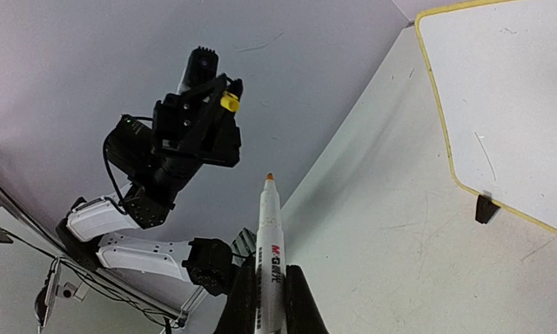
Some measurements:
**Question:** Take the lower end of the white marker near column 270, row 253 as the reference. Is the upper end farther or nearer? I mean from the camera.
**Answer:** Farther.

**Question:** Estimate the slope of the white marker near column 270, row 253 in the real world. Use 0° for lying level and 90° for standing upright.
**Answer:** 2°.

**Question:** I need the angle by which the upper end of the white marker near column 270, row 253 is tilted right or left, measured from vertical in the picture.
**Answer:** 0°.

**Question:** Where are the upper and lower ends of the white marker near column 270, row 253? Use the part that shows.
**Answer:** column 270, row 173 and column 271, row 333

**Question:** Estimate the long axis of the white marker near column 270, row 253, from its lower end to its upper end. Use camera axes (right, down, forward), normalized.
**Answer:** [-0.03, -0.55, 0.84]

